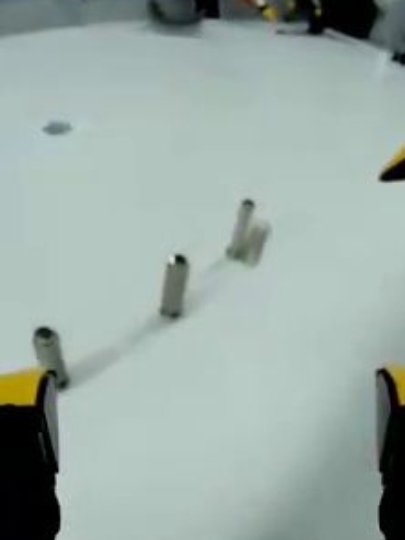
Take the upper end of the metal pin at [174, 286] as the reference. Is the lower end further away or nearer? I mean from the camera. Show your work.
Ends: lower [170, 317]; upper [179, 254]
Axis, upper to lower (right, down, forward): (-0.15, 0.70, 0.70)
Result: further away
